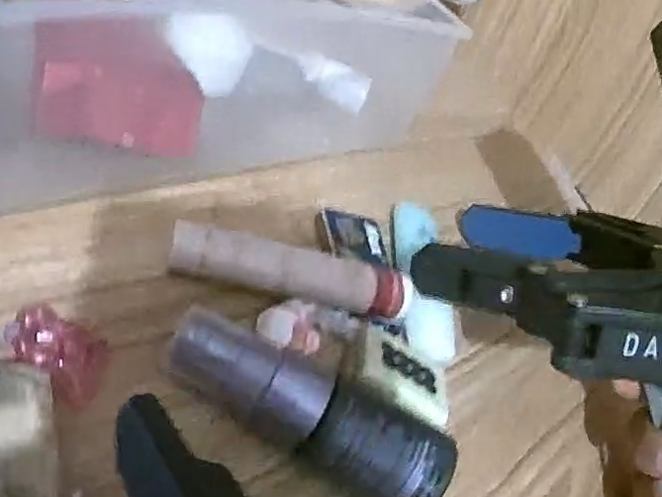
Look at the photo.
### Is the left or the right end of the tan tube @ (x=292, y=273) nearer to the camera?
Left

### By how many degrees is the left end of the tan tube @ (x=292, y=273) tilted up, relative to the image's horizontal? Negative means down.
14

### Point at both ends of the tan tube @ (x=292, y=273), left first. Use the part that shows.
(x=170, y=243) and (x=412, y=305)

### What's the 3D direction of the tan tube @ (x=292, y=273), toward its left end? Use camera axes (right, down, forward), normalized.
x=-0.92, y=-0.23, z=-0.33

